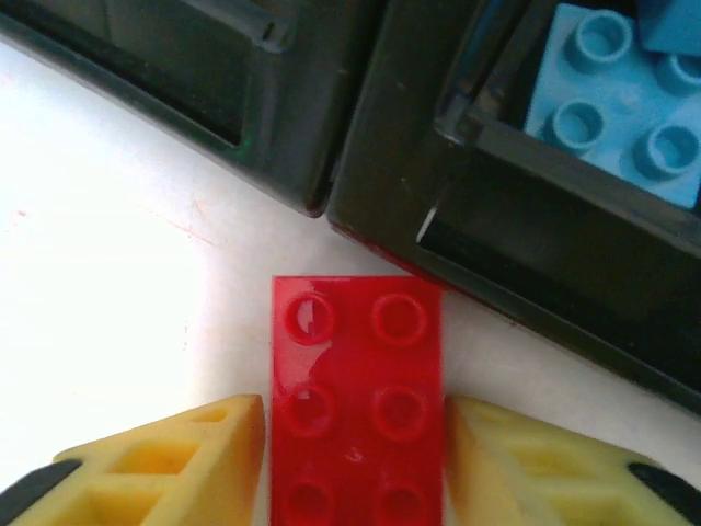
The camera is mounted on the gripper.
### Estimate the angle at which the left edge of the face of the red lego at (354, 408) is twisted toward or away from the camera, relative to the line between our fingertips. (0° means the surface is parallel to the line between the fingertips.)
2 degrees away from the camera

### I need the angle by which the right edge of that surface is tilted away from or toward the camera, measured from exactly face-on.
2 degrees toward the camera

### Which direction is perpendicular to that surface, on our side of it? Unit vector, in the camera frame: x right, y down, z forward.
(-0.04, -0.03, -1.00)

